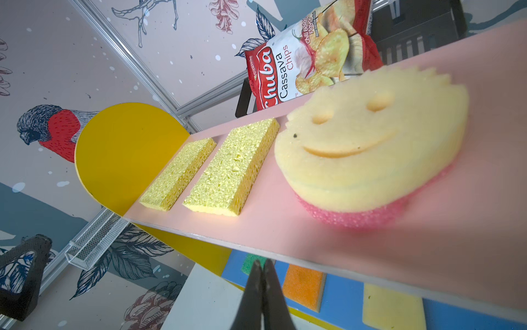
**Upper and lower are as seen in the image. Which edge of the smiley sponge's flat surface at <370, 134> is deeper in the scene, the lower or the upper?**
The upper edge.

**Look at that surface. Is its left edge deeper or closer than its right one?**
Deeper.

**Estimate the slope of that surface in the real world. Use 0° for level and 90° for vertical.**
1 degree.

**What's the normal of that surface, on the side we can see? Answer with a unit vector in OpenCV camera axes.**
[-0.52, -0.65, -0.55]

